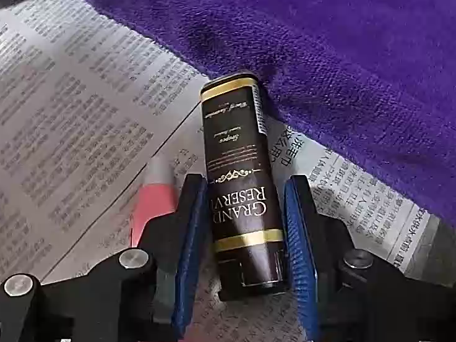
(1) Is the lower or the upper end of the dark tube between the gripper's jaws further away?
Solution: upper
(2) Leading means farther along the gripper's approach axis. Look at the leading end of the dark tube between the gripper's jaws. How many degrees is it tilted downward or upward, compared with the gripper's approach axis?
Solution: 41 deg up
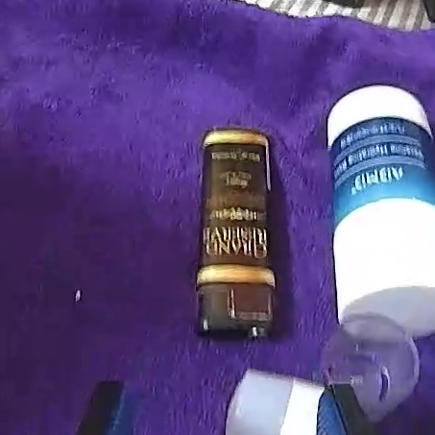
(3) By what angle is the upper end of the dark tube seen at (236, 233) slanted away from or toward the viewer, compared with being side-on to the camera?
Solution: 36 deg away
